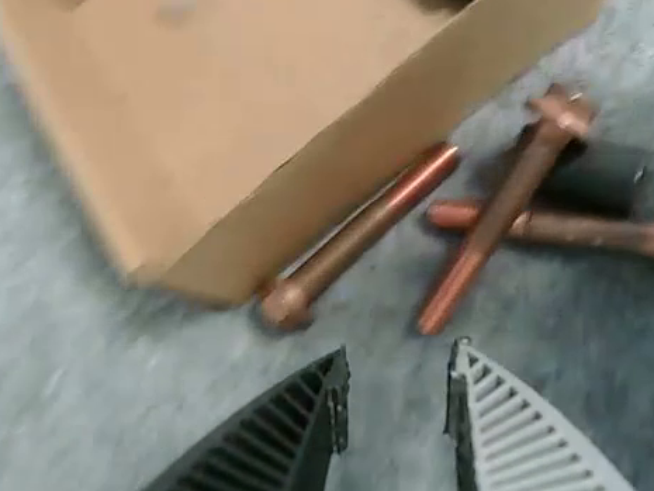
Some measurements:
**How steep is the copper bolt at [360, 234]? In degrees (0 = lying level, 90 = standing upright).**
5 deg.

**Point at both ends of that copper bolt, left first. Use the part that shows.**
[266, 322] and [456, 146]

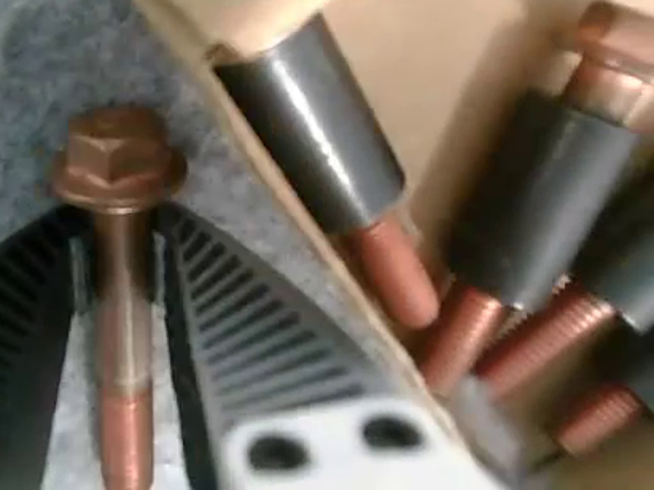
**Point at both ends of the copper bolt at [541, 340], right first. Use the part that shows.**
[600, 295] and [483, 384]

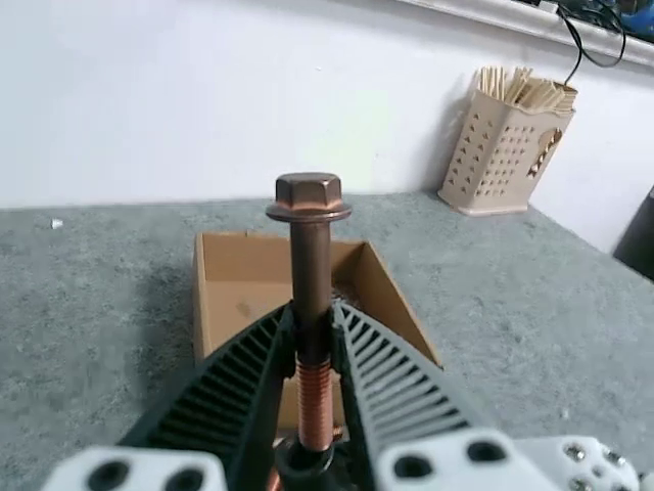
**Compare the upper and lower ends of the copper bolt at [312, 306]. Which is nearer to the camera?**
Upper.

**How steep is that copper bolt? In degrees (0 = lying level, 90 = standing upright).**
71 deg.

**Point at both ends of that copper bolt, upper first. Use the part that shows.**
[311, 173] and [314, 450]

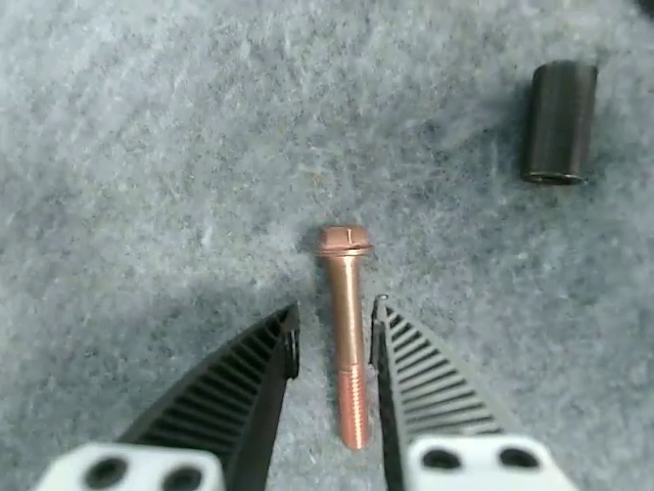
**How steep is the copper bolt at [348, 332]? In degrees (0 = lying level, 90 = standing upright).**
4 deg.

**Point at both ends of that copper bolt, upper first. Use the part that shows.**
[342, 226] and [355, 448]

